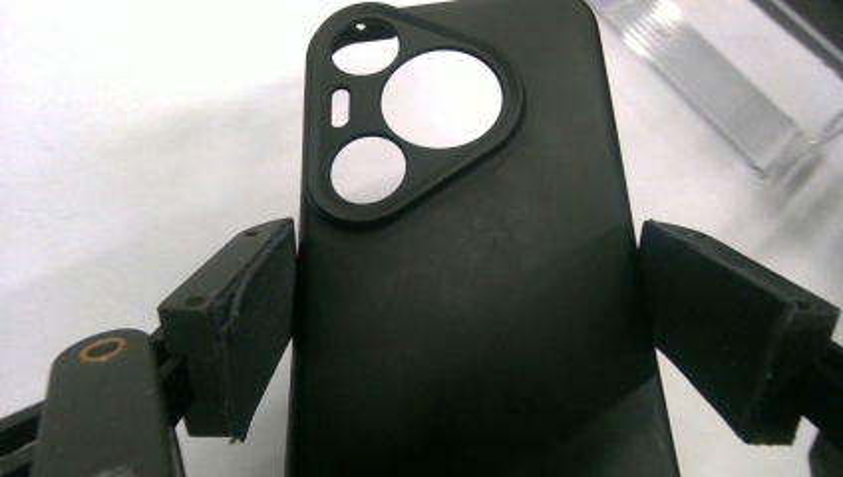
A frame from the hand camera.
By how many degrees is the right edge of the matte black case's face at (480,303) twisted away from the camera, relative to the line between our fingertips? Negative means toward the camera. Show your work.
Normal (right, down, forward): x=-0.05, y=-0.25, z=-0.97
Line between the fingertips: x=1.00, y=0.00, z=0.00
Result: -3
